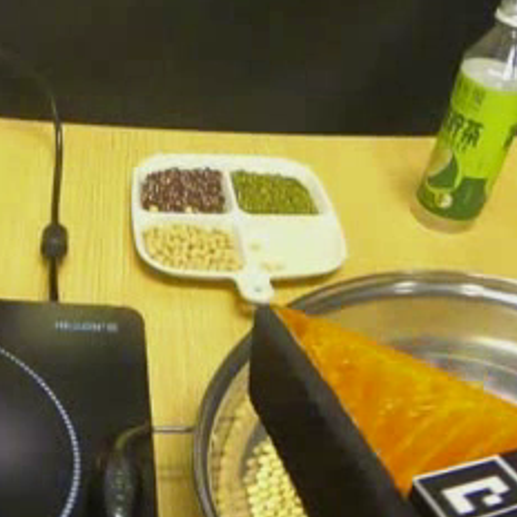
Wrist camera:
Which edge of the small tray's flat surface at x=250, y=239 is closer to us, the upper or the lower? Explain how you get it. Normal (right, down, forward): x=0.16, y=-0.71, z=-0.68
Result: the lower edge
